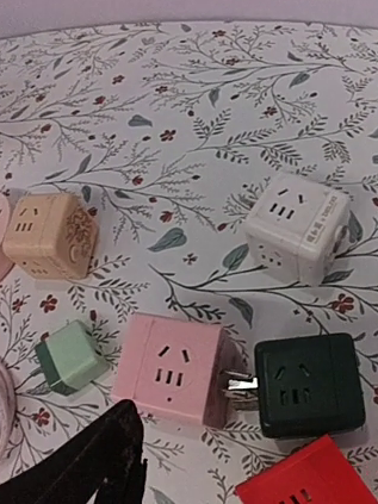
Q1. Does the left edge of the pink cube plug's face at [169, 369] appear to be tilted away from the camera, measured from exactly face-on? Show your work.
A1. Normal (right, down, forward): x=-0.26, y=-0.48, z=-0.84
Result: Yes

